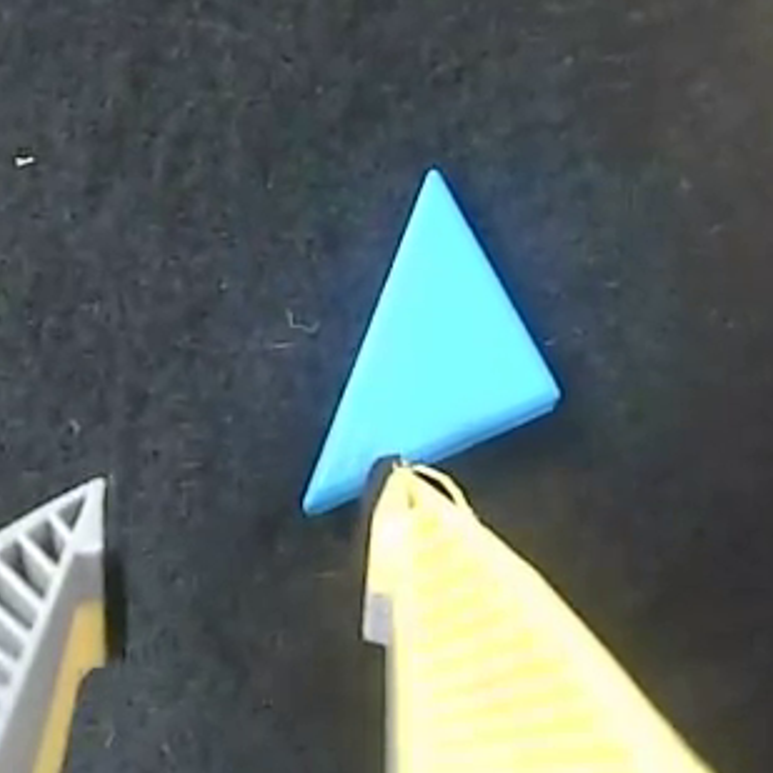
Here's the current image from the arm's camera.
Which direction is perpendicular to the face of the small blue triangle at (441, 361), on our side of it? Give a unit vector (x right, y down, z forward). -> (-0.08, -0.18, -0.98)
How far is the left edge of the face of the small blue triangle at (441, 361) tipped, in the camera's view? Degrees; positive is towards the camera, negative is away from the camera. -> -2
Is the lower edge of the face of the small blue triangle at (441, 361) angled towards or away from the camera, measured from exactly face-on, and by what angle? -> towards by 12 degrees
